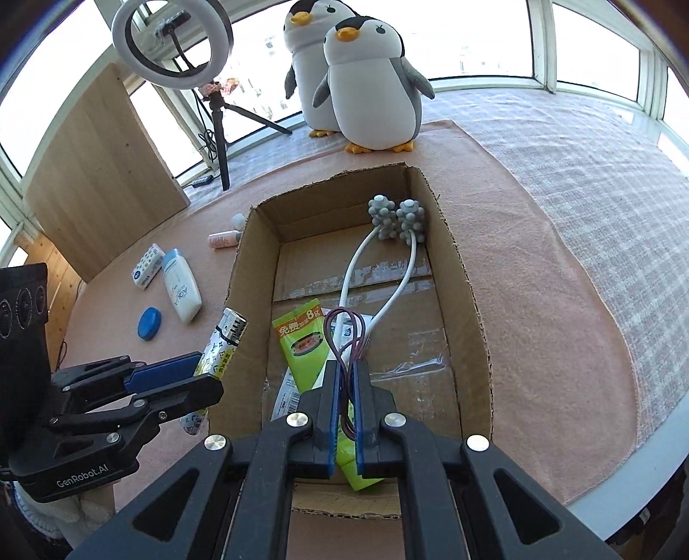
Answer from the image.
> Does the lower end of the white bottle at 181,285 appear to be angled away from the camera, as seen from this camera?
no
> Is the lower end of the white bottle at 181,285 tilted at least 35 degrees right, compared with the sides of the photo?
no
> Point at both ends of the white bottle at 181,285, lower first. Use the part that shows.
194,320 and 169,250
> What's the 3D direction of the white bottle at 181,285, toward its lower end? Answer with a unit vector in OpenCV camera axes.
[0.62, 0.60, -0.50]
